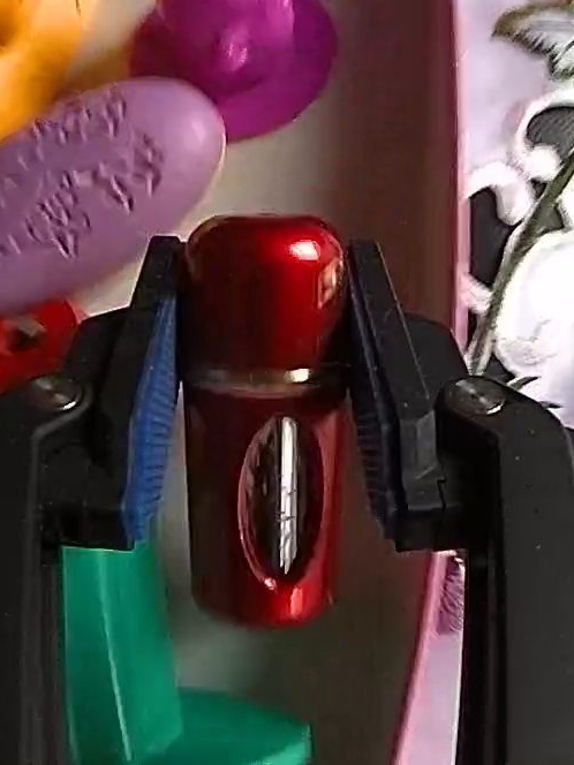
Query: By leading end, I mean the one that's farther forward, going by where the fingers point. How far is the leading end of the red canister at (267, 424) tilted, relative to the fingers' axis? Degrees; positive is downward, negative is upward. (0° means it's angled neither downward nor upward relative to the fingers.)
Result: -57
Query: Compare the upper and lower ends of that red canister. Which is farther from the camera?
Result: lower
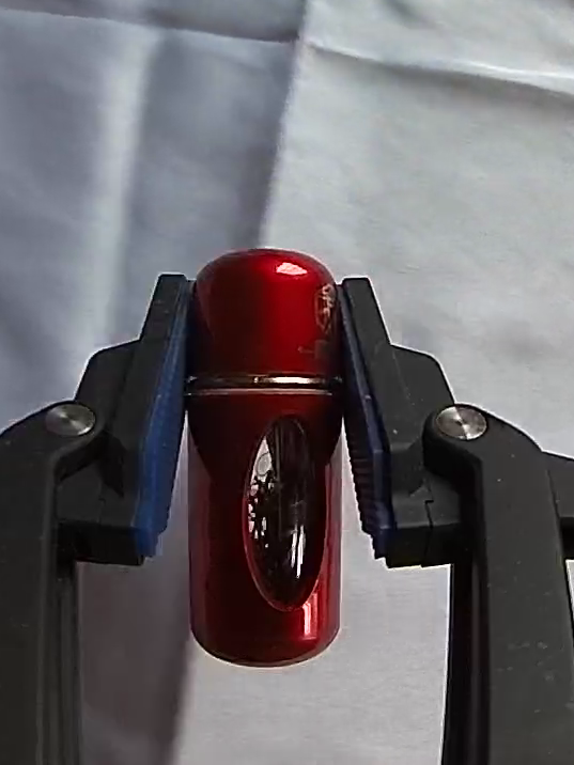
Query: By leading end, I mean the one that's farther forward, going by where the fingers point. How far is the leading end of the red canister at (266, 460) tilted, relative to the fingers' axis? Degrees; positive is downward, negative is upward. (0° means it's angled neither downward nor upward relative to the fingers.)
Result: -51
